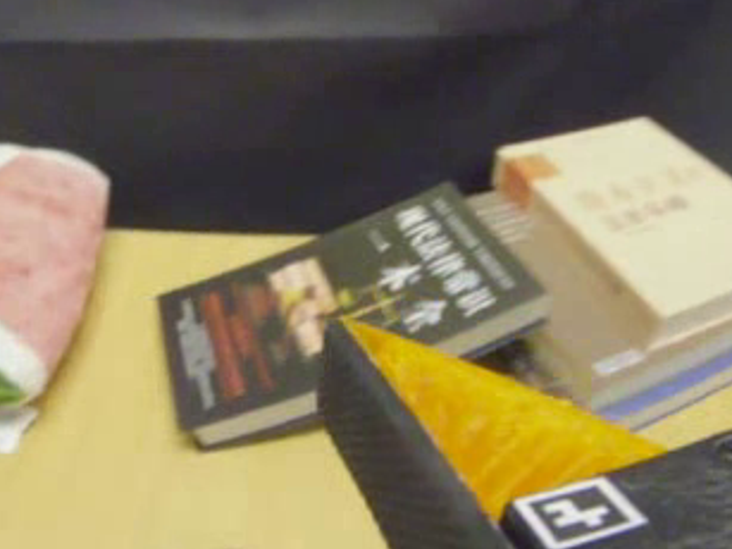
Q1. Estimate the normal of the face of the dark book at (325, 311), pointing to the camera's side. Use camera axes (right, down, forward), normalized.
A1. x=-0.24, y=-0.64, z=-0.73

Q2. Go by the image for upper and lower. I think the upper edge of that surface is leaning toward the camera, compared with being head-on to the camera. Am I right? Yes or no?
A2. No.

